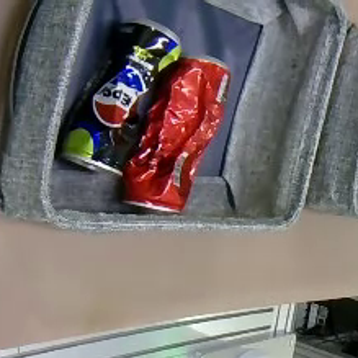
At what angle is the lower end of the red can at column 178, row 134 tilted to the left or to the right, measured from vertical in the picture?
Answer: Left by 24°.
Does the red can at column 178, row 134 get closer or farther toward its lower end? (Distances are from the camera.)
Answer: Closer.
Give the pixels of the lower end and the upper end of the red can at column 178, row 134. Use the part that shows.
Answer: column 147, row 209 and column 213, row 60
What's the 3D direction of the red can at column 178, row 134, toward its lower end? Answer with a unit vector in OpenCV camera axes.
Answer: (-0.37, 0.93, -0.08)
